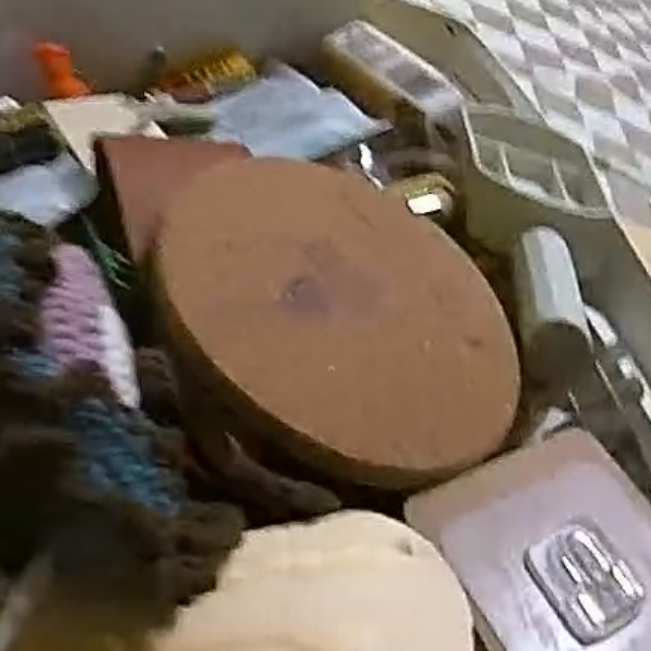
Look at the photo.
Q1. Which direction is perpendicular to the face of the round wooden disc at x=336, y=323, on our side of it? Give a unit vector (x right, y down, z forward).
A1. (0.35, -0.66, -0.66)

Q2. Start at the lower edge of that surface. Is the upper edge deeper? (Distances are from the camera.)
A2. yes

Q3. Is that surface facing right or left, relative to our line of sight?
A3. right

